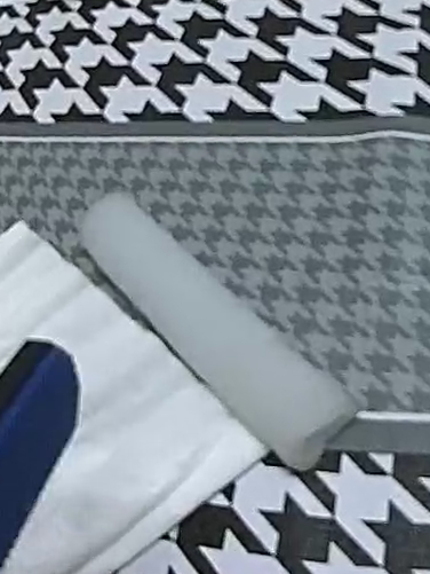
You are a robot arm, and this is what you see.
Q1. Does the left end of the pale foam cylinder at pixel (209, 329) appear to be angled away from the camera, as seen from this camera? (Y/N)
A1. Y

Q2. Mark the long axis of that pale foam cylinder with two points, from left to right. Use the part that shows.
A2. (91, 208) and (333, 443)

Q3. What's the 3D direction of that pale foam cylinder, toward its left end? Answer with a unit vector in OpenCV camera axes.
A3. (-0.59, -0.54, 0.60)

